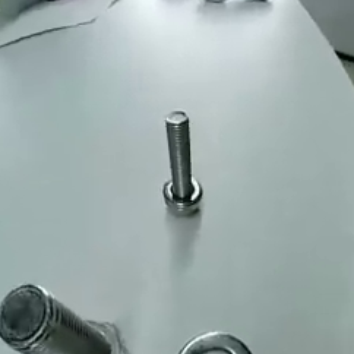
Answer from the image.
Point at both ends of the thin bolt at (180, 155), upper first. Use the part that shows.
(176, 111) and (183, 200)
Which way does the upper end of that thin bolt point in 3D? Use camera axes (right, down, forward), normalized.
[-0.06, -0.67, -0.74]
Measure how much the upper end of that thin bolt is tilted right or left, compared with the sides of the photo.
4° left
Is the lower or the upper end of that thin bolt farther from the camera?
the lower end
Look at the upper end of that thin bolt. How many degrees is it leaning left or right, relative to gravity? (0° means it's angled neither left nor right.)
0°
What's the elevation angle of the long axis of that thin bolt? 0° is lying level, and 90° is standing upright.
89°
